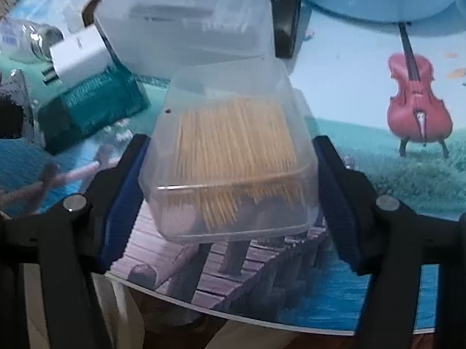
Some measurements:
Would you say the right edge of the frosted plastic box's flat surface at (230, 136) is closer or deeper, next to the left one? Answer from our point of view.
Closer.

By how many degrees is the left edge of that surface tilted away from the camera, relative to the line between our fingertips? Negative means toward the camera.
6

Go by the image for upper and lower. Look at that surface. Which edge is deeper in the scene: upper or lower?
The upper edge.

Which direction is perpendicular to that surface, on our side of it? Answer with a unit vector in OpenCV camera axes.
x=-0.10, y=-0.67, z=-0.74

